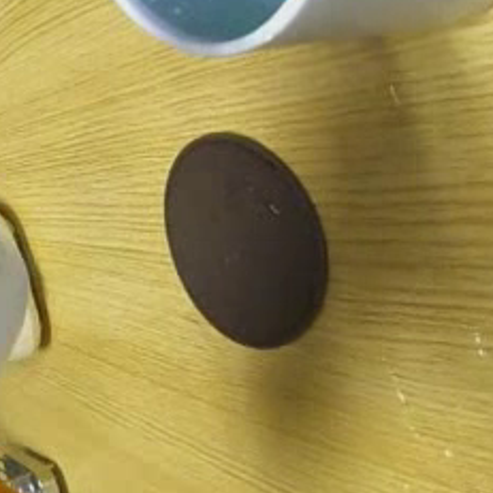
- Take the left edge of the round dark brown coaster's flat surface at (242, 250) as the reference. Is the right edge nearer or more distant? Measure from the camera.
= nearer
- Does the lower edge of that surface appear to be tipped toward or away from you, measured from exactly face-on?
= away from me
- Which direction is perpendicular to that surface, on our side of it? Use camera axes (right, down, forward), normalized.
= (-0.66, 0.28, -0.70)
